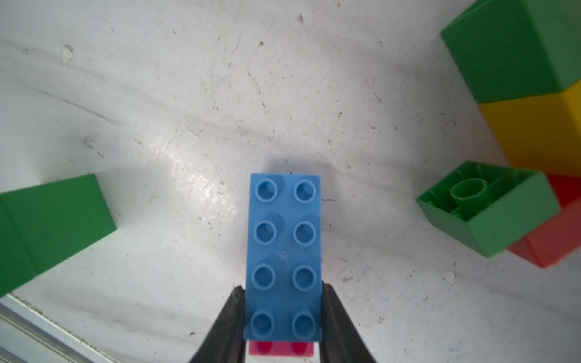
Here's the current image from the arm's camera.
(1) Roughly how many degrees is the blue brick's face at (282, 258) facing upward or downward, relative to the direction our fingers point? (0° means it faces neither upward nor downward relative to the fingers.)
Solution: upward by 37 degrees
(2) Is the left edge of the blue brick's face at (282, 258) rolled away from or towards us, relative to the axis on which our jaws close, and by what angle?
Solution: towards us by 1 degree
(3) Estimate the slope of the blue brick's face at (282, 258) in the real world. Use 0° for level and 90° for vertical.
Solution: 23 degrees
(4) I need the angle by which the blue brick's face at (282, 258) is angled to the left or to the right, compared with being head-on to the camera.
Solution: to the right by 1 degree
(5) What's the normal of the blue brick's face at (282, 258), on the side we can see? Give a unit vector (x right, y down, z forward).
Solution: [0.05, -0.19, -0.98]
